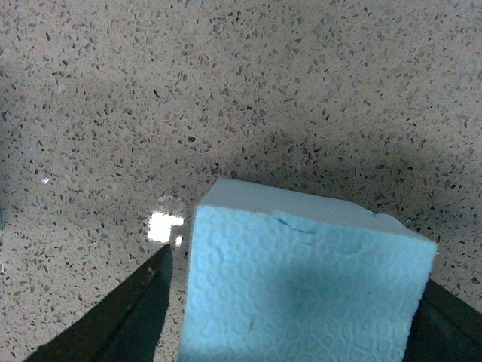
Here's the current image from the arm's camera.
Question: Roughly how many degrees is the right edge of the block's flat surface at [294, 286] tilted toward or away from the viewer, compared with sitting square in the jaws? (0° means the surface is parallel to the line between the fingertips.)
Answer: Toward the viewer by 1 degree.

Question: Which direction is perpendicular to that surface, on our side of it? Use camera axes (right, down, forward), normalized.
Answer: x=-0.02, y=0.01, z=-1.00

